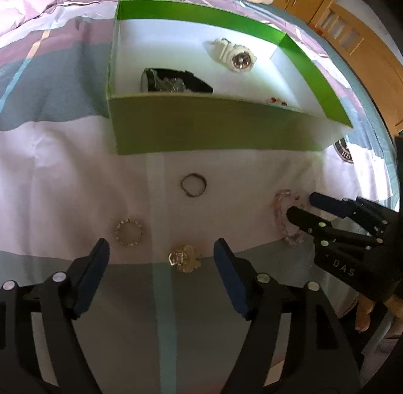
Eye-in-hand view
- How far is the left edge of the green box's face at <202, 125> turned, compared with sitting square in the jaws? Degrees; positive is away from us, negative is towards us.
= -7
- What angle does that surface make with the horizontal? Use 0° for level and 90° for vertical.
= 90°
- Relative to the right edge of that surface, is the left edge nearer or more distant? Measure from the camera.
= nearer
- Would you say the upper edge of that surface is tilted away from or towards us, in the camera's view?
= towards
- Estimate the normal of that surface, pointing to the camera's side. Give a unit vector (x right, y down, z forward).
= [0.17, 0.97, -0.18]
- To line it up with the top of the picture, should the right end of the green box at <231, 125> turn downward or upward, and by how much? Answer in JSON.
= {"turn": "up", "degrees": 4}
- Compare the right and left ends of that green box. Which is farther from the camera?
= right
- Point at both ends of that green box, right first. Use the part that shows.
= <348, 145> and <109, 128>
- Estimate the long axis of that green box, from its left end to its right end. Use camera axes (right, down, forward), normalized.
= [0.93, -0.10, 0.36]
